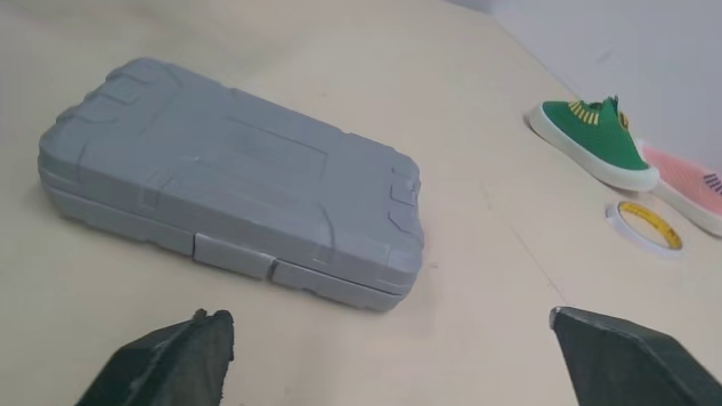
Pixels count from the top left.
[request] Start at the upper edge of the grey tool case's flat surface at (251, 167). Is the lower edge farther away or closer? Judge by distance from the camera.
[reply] Closer
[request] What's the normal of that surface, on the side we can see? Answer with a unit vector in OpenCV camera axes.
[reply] (0.36, -0.72, -0.60)
